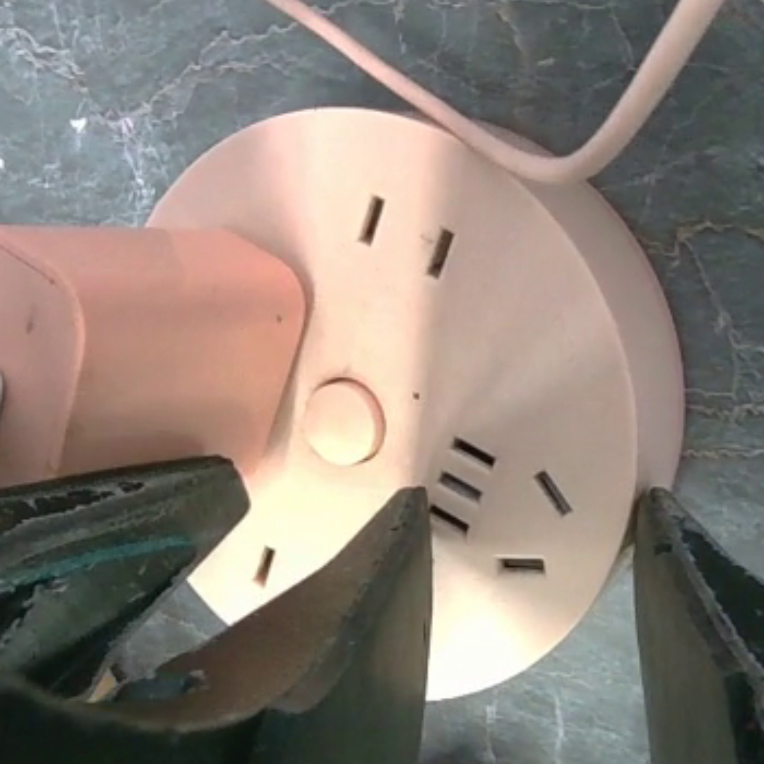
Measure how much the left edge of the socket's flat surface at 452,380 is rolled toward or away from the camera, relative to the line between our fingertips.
21 degrees away.
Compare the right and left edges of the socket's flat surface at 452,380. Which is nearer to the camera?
Right.
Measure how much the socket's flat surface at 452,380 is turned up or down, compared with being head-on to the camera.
11 degrees down.
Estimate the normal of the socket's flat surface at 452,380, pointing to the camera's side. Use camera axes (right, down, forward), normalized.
x=-0.50, y=0.18, z=-0.85
